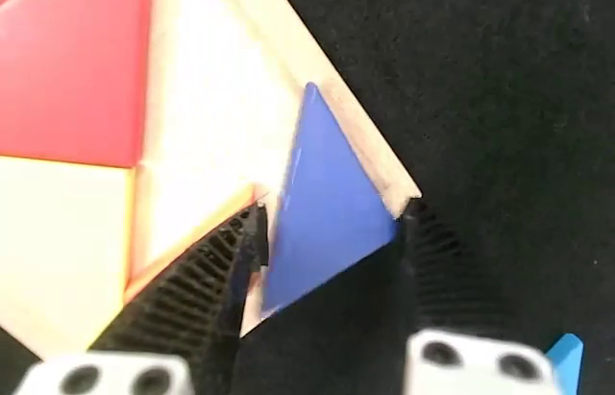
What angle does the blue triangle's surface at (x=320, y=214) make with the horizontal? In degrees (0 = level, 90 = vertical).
6 degrees
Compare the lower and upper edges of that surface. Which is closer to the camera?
the upper edge
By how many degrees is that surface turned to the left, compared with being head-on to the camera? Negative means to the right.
-8
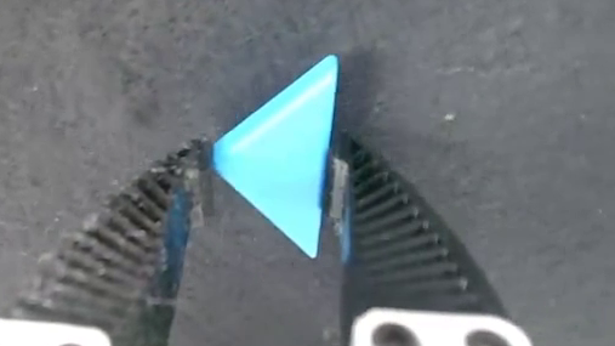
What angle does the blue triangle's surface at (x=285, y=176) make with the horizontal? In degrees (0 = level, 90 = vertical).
8 degrees
